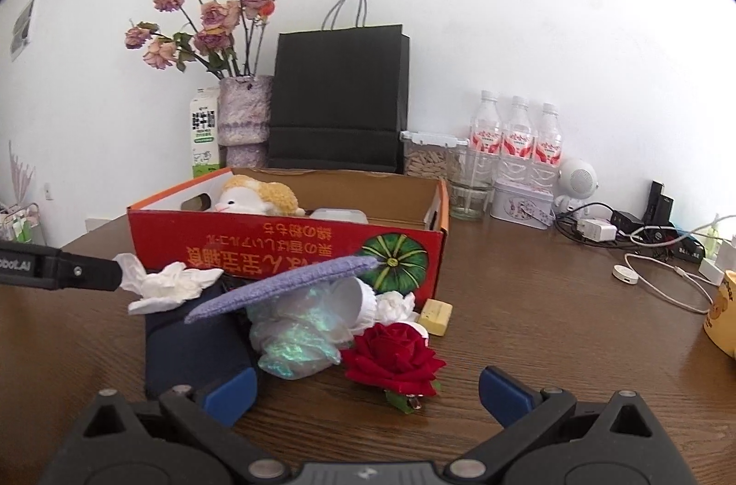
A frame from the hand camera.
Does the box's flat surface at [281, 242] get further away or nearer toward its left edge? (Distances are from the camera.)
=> Further away
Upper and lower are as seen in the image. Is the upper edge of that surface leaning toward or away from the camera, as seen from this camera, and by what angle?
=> Toward the camera by 27 deg
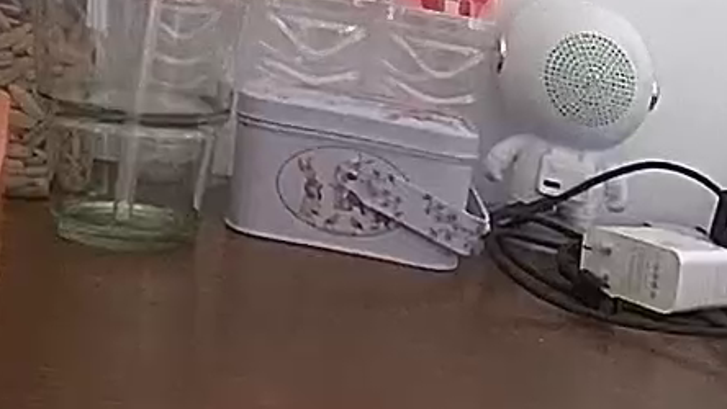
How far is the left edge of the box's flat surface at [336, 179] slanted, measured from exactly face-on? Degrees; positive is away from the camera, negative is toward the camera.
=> 2
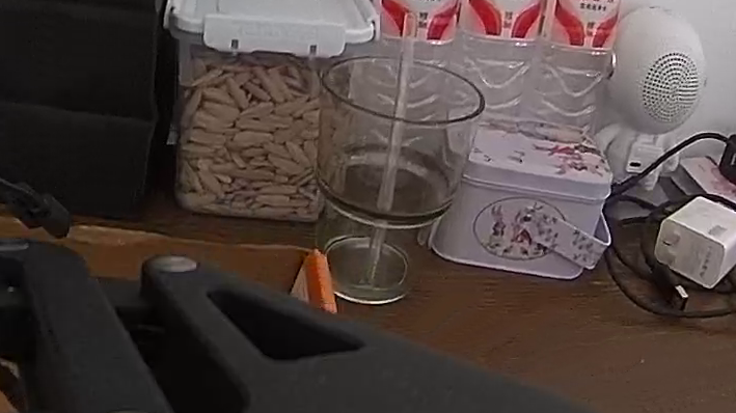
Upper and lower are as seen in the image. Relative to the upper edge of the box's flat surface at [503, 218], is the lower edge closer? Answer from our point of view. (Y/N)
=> N
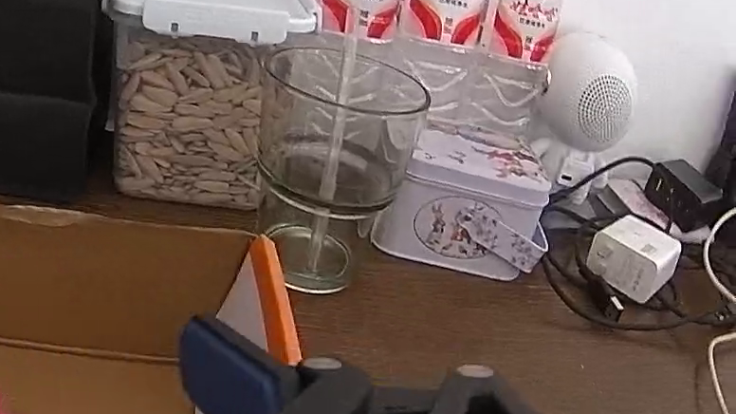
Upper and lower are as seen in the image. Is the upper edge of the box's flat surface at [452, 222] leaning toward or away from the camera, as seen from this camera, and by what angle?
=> Toward the camera by 27 deg
